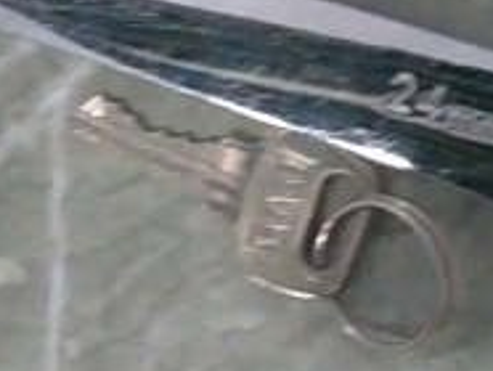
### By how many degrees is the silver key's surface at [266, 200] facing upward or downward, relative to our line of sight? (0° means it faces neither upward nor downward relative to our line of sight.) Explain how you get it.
Normal (right, down, forward): (-0.45, 0.12, -0.89)
Result: downward by 9°

